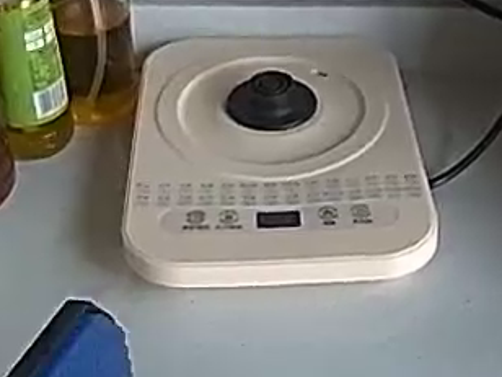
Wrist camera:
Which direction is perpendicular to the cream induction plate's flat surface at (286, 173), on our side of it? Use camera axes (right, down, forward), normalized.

(-0.04, -0.78, -0.63)

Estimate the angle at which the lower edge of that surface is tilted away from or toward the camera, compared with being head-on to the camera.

52 degrees toward the camera

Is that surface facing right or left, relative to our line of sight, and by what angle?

1 degree left

